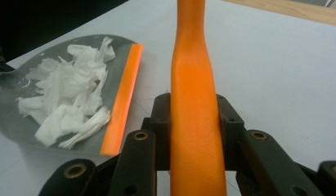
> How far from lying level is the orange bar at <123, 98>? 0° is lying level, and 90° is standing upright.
3°
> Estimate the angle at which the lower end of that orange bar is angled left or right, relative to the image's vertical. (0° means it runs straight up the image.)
Left by 15°
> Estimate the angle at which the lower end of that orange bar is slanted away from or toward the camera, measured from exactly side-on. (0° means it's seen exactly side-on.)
Toward the camera by 36°
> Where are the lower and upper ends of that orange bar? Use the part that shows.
<109, 155> and <138, 43>
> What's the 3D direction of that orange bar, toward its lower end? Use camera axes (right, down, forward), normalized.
[-0.07, 0.82, -0.57]
